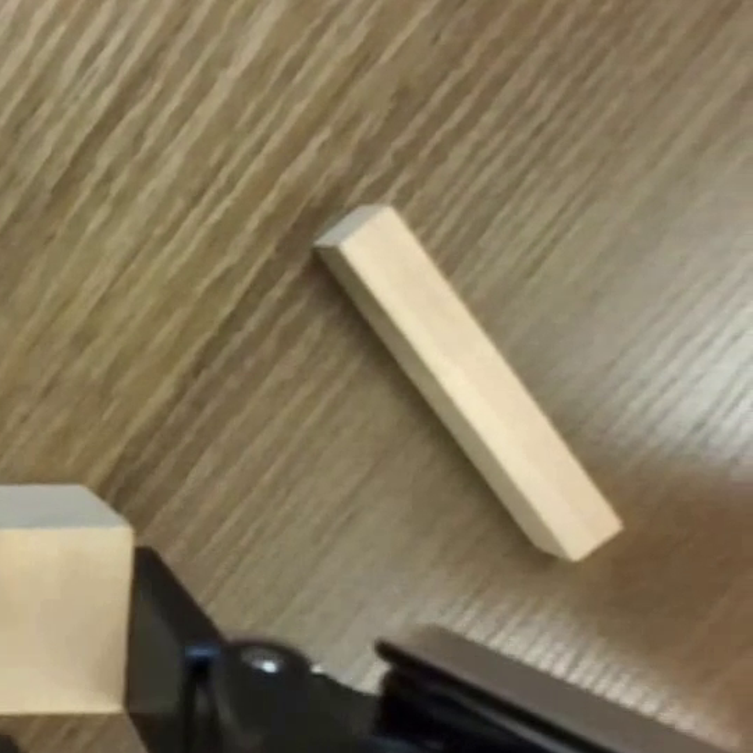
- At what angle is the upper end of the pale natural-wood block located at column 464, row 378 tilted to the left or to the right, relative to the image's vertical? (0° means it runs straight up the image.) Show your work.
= Ends: upper column 349, row 214; lower column 588, row 554
Result: 35° to the left
